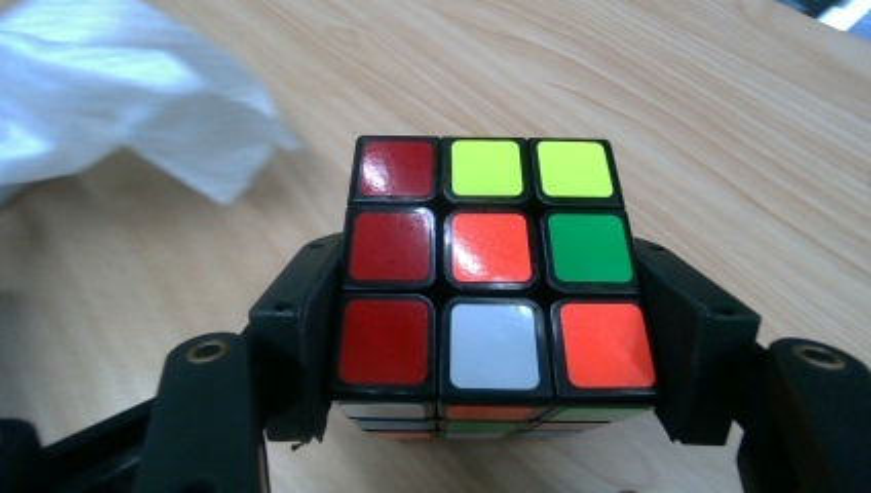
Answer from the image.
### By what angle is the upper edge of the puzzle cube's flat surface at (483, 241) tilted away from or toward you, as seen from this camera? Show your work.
Normal (right, down, forward): (0.00, -0.51, -0.86)
Result: 32 degrees away

